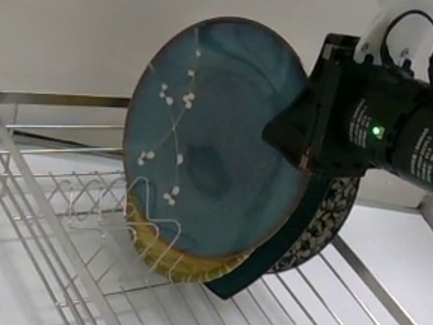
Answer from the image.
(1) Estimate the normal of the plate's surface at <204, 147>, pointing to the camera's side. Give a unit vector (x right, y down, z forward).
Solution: [-0.52, 0.03, -0.85]
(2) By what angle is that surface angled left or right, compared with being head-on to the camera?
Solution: 32 deg left
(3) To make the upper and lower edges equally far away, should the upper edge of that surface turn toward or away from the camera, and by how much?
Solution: Turn it 1 deg away from the camera
